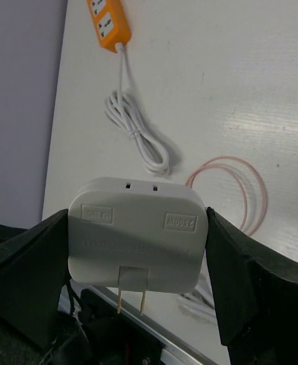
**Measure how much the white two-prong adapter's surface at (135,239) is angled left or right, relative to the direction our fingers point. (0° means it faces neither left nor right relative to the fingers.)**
Left by 1°.

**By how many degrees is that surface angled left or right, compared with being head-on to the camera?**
Left by 4°.

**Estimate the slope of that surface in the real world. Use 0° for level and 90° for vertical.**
43°.

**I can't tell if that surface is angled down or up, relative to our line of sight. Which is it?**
Down.

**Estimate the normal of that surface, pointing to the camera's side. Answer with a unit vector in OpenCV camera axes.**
[-0.02, 0.34, -0.94]

